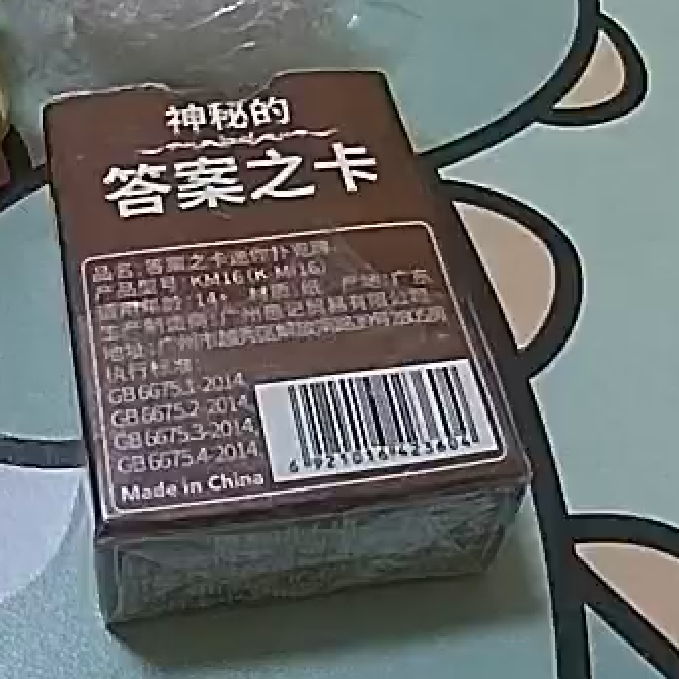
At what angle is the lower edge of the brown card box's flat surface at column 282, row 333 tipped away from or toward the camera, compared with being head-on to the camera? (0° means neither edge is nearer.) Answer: 36° toward
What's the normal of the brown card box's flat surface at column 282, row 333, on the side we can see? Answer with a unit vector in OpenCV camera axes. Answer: x=0.09, y=-0.58, z=-0.81
